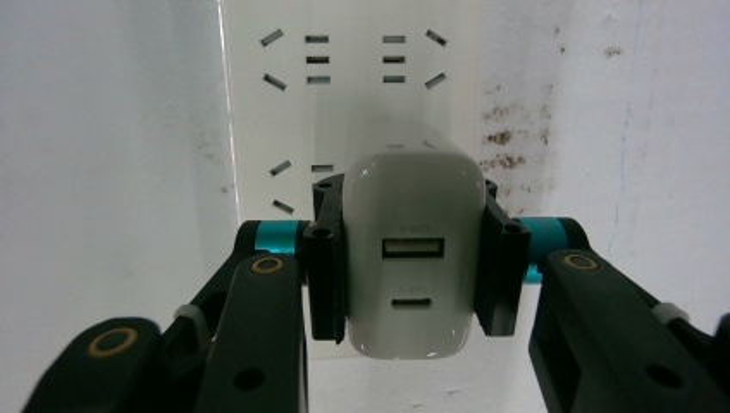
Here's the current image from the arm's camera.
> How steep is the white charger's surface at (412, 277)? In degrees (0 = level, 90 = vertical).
4 degrees.
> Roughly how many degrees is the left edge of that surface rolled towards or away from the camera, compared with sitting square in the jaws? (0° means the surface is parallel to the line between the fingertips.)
2 degrees towards.
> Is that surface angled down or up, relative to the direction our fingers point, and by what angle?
2 degrees up.
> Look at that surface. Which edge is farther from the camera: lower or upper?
Lower.
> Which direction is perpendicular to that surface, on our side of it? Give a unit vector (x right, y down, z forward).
(0.04, 0.27, -0.96)
